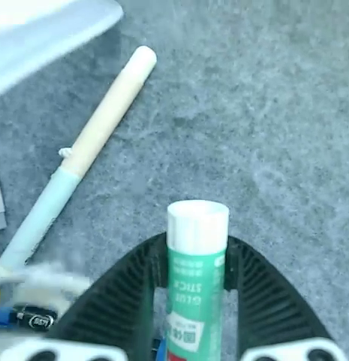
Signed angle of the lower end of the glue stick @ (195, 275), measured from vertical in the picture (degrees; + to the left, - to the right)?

2

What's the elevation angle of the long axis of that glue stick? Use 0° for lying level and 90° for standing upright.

3 deg

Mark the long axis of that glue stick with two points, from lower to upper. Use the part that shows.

(192, 360) and (198, 201)

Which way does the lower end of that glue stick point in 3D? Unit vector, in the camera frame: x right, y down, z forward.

[-0.03, 1.00, 0.07]

